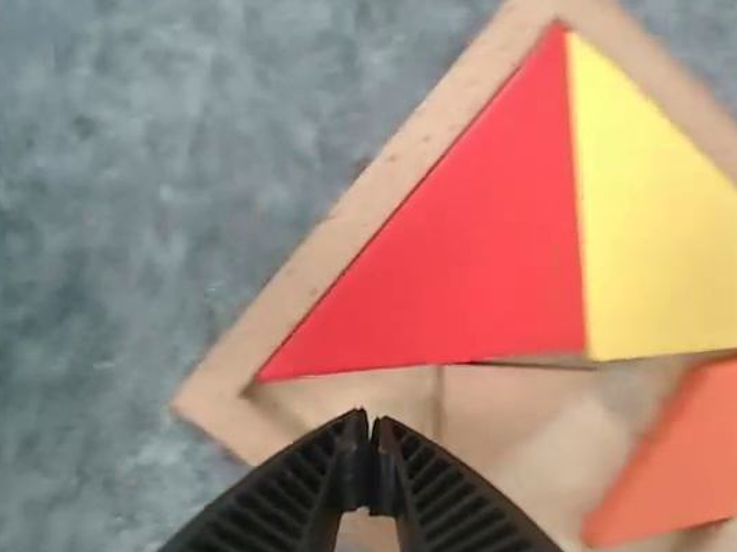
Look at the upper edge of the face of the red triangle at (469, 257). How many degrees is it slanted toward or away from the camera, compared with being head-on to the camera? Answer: 3° away
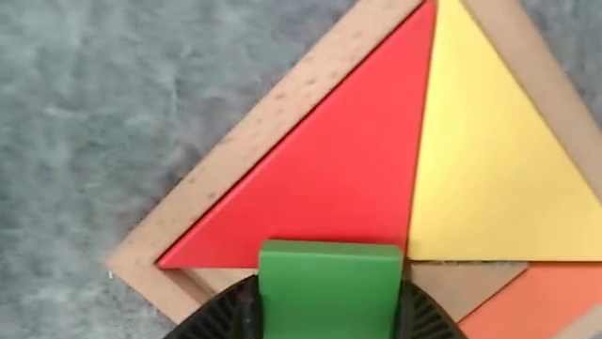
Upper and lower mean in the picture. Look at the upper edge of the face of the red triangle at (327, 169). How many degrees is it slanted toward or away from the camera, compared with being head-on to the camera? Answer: 13° toward
